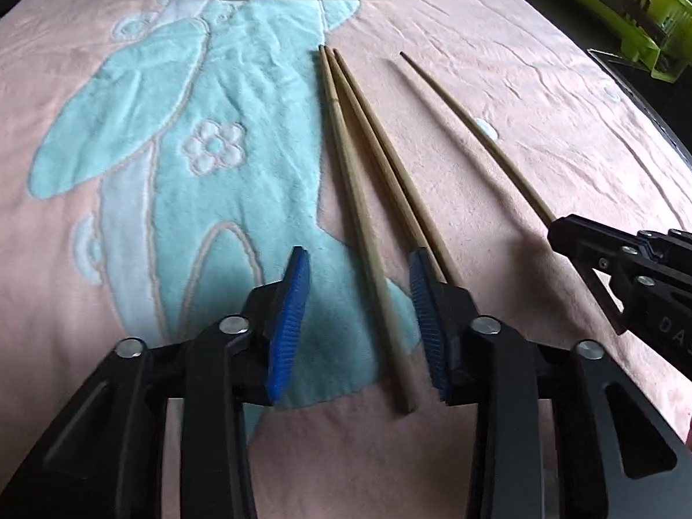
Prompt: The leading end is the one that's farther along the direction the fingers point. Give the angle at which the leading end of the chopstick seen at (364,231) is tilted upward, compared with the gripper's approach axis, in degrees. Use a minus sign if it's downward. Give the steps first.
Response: Ends: upper (319,46); lower (411,412)
Axis, lower to upper (right, down, forward): [-0.19, -0.90, 0.39]
Fingers: [0.03, -0.50, 0.86]
Result: 36

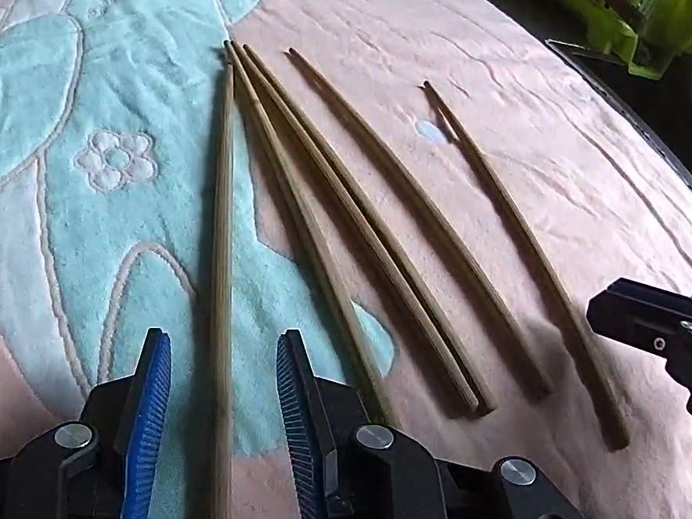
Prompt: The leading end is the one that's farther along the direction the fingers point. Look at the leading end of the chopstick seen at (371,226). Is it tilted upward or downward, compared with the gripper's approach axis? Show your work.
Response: Ends: upper (242,47); lower (485,414)
Axis, lower to upper (right, down, forward): [-0.47, -0.77, 0.43]
Fingers: [-0.25, -0.34, 0.91]
Result: up

